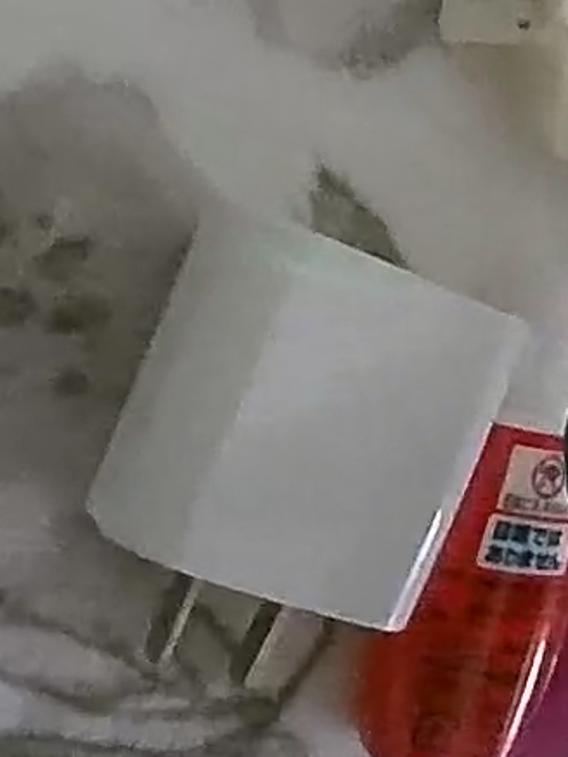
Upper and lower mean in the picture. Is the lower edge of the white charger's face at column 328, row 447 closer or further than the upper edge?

further

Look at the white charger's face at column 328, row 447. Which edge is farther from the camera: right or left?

right

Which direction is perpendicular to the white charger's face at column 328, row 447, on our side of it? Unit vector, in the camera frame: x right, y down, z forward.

x=0.32, y=0.16, z=-0.93

